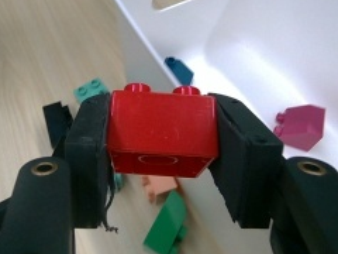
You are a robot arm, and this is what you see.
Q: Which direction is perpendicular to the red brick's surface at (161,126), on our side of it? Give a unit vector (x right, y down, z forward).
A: [0.15, -0.27, -0.95]
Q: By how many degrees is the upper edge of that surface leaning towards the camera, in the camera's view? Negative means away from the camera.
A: -16
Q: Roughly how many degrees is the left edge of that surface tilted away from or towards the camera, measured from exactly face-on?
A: 8° towards
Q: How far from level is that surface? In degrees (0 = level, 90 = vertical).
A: 14°
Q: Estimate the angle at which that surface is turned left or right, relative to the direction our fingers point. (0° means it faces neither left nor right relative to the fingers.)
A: 2° right
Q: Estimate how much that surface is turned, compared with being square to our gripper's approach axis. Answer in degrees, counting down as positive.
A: -38
